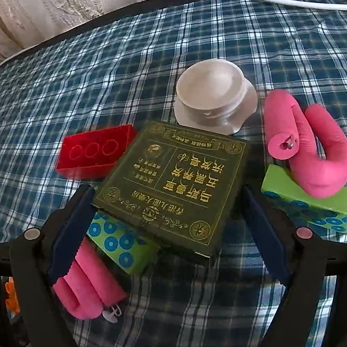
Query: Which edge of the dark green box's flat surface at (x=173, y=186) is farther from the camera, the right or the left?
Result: left
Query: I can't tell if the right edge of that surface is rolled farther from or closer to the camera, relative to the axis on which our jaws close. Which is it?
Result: closer
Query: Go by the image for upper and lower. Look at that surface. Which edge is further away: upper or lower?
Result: upper
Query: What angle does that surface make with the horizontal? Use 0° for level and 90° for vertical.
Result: 12°
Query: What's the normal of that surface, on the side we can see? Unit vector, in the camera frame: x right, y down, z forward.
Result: [-0.17, -0.53, -0.83]
